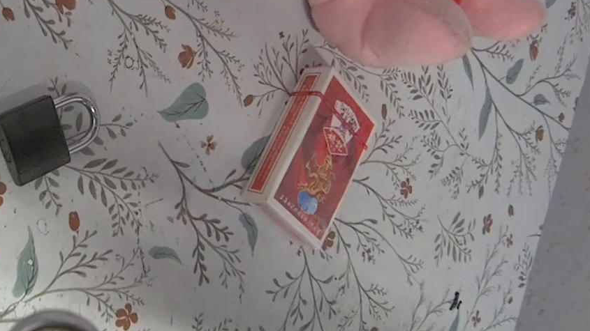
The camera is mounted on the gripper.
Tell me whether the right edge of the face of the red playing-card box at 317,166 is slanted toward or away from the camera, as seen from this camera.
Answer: Away
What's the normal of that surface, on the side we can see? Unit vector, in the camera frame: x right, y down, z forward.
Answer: [0.77, 0.10, -0.63]
